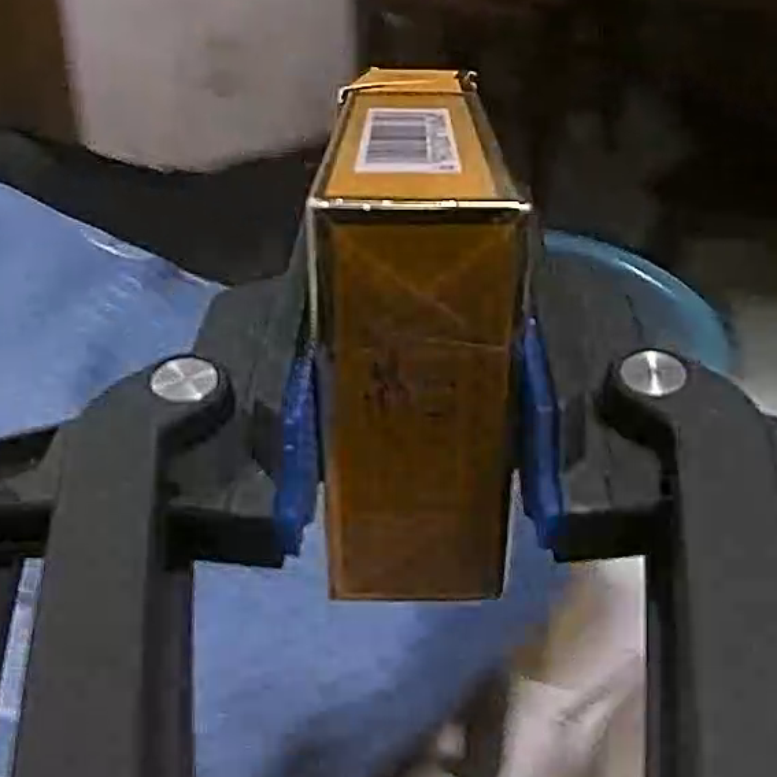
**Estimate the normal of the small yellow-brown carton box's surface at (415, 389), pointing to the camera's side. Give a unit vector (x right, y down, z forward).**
x=-0.05, y=0.47, z=-0.88

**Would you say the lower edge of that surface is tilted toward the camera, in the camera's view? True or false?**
false

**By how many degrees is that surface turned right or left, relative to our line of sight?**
left by 1 degree

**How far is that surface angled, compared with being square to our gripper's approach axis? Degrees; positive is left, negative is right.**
1

